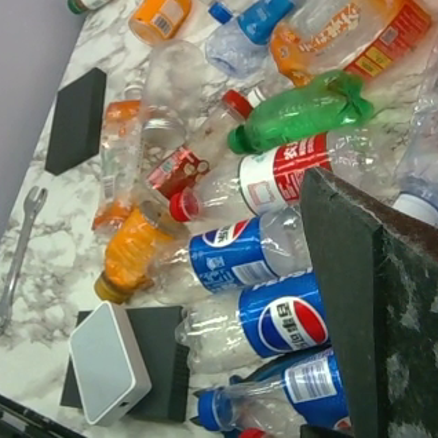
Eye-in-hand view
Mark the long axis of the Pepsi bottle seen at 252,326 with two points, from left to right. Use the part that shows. 179,349 and 324,302
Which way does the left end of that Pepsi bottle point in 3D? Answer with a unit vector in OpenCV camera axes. (-0.79, 0.36, 0.49)
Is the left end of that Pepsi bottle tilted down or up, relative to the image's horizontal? down
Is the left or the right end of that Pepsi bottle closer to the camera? right
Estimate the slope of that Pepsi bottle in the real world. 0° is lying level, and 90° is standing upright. 0 degrees
